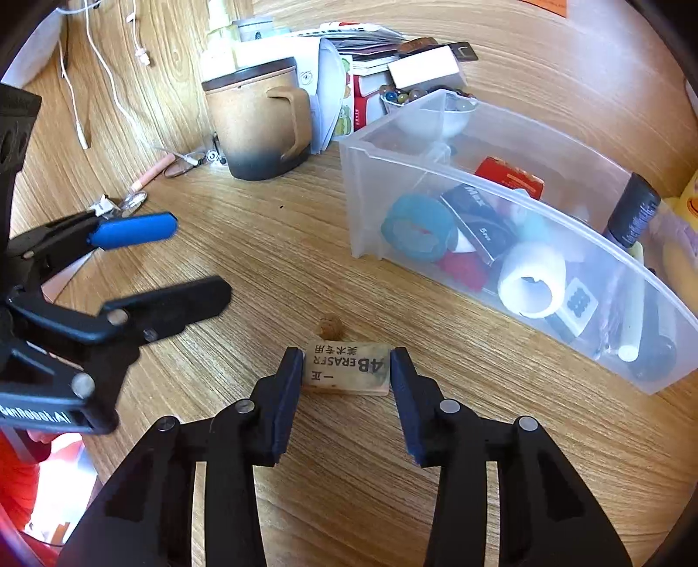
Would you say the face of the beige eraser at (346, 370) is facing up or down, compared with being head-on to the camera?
up
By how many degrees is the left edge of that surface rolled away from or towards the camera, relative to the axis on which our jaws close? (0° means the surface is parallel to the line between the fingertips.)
away by 5 deg
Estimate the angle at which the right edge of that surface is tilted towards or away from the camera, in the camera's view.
towards by 4 deg
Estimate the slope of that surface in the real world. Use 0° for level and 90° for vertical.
3 deg
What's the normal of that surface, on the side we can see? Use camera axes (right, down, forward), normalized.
[-0.07, -0.56, -0.83]
